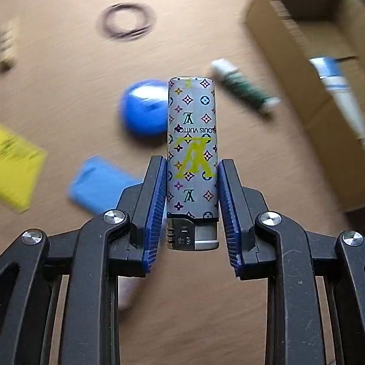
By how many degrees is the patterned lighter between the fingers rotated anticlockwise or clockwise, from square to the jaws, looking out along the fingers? 0°.
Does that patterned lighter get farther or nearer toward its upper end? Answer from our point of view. Farther.
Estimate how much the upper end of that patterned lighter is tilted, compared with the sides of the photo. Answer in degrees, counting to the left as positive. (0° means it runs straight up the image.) 0
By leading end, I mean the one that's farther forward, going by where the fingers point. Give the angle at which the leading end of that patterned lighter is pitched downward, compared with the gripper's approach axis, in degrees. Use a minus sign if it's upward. -51
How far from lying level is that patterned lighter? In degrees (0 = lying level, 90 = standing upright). 9°.
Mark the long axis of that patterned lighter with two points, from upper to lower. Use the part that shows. (193, 77) and (193, 250)
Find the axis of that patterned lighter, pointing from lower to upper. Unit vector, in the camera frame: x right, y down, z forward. [0.01, -1.00, 0.08]
